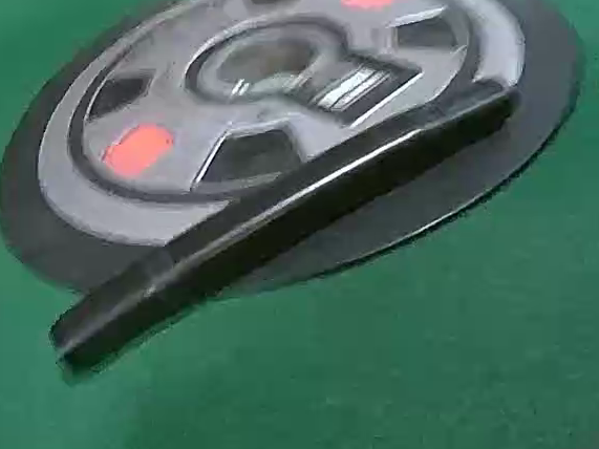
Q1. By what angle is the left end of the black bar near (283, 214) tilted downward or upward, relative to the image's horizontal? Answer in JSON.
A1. {"direction": "down", "degrees": 30}

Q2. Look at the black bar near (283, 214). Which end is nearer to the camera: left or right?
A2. the left end

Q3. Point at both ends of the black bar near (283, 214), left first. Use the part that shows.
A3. (59, 358) and (520, 88)

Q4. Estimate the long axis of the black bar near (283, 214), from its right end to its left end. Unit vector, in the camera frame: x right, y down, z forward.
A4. x=-0.85, y=0.49, z=-0.18

